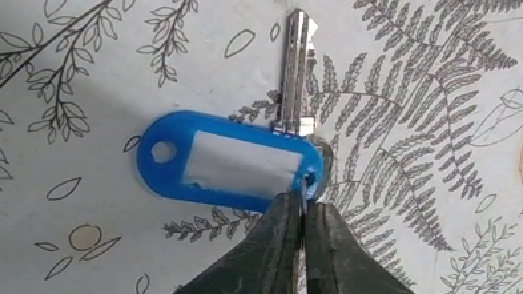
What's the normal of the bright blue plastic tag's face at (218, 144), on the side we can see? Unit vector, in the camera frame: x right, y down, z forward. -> x=0.34, y=0.43, z=-0.84
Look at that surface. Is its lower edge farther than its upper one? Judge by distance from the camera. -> yes
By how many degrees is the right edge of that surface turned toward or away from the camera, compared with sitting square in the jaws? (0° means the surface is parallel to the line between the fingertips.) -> away from the camera by 25 deg
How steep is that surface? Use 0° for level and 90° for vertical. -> 3 deg
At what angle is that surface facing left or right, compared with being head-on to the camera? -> right by 18 deg
